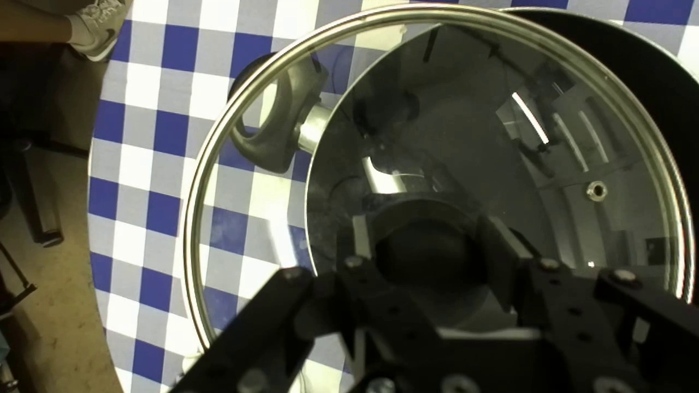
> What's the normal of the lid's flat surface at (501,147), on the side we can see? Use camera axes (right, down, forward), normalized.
(-0.17, 0.02, -0.99)
